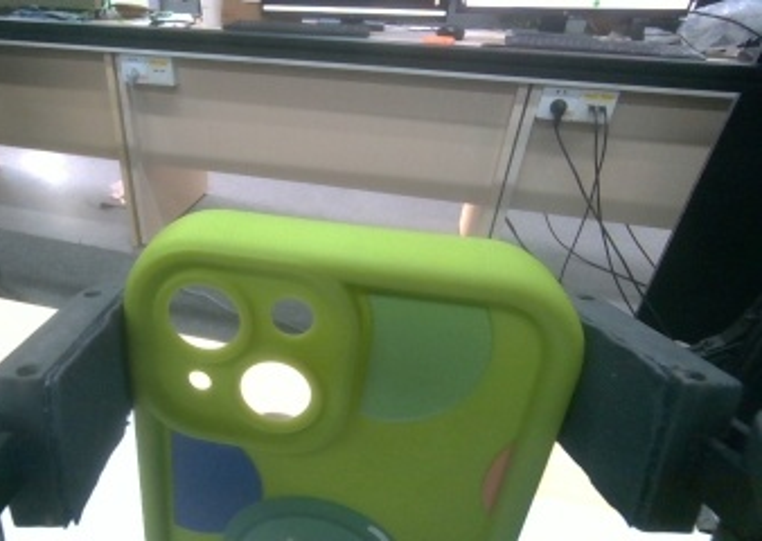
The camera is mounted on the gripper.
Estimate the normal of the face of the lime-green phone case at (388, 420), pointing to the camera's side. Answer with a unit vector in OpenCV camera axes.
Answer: (0.06, 0.30, -0.95)
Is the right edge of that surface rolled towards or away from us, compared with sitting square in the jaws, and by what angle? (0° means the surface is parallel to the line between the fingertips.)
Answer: towards us by 7 degrees
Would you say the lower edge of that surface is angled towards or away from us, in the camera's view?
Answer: away from us
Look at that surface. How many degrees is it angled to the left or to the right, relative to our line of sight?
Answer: to the right by 4 degrees
